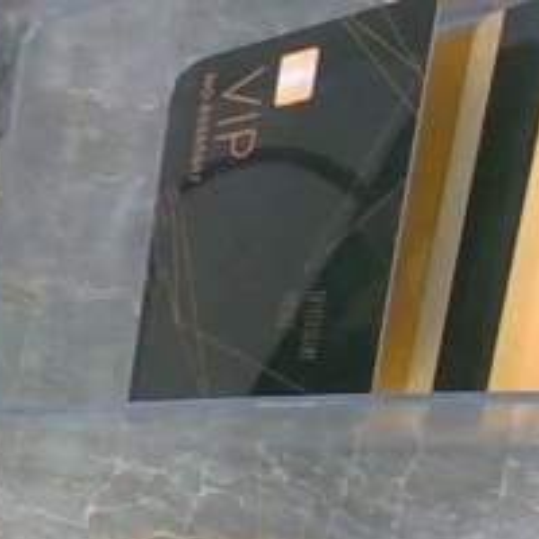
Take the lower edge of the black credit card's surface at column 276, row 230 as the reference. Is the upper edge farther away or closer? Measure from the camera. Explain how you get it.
Normal (right, down, forward): x=-0.52, y=-0.24, z=-0.82
Result: Farther away.
